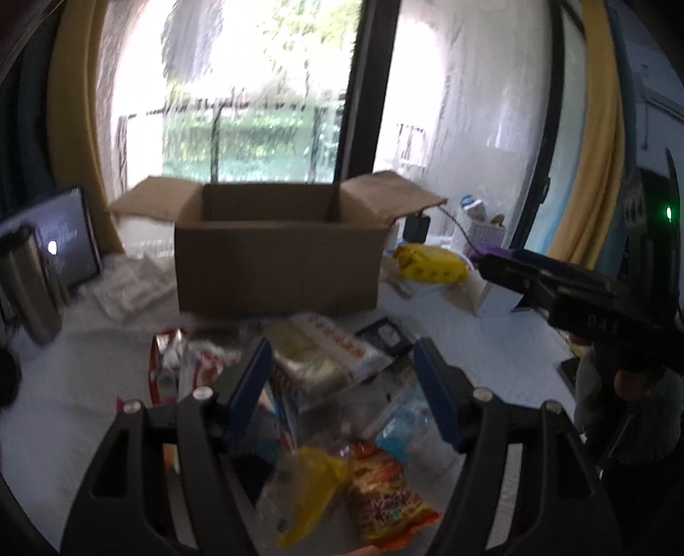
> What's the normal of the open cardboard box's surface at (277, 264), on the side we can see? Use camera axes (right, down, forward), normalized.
x=0.33, y=0.32, z=-0.89
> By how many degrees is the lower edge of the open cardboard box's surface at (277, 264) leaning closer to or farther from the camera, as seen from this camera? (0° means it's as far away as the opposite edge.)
Farther by 16°
